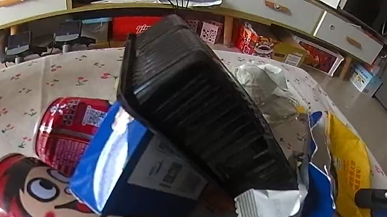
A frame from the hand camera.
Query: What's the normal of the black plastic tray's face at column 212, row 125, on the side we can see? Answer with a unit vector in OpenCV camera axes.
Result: (0.33, 0.33, -0.89)
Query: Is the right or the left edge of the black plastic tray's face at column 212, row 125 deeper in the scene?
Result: The right edge
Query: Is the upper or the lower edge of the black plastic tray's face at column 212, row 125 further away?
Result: The lower edge
